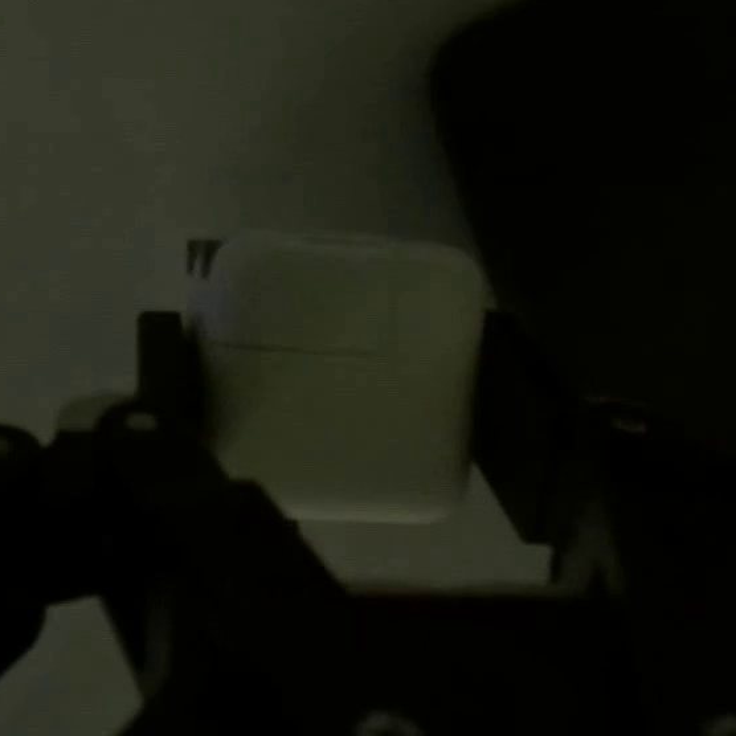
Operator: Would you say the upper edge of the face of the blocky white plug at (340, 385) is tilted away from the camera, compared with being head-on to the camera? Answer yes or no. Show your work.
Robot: Normal (right, down, forward): [0.22, 0.17, -0.96]
Result: No
